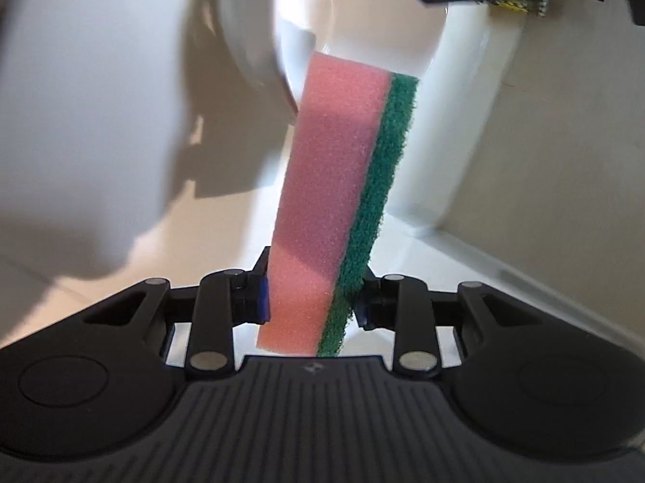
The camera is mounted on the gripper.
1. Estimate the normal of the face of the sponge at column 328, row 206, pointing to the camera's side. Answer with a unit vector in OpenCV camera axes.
(-0.08, 0.34, -0.94)
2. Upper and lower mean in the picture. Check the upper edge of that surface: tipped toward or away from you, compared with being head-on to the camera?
toward
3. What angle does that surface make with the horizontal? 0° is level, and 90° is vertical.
57°
